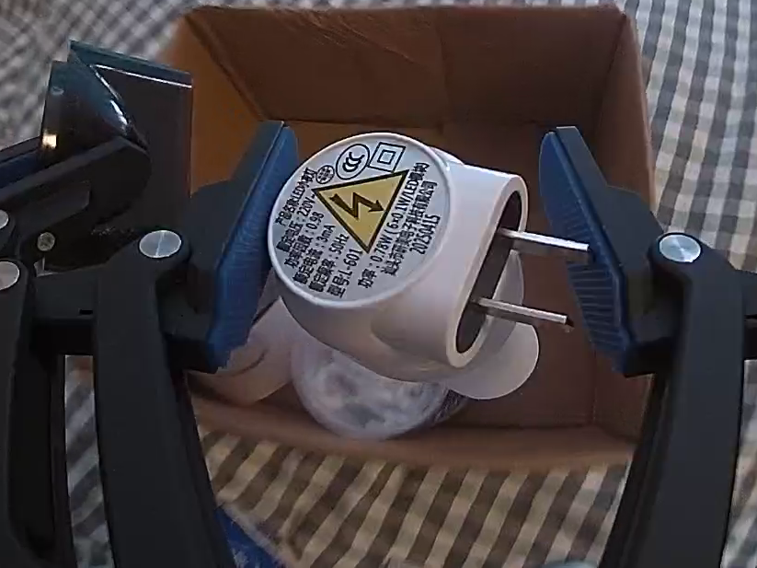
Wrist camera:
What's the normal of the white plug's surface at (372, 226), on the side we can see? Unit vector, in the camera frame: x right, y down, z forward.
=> x=-0.34, y=-0.38, z=-0.86
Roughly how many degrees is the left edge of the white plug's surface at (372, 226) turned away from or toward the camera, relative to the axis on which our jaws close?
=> Away by 17 degrees.
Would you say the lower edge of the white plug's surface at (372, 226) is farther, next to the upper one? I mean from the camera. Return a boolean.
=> False
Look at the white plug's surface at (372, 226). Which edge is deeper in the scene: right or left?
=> Left.
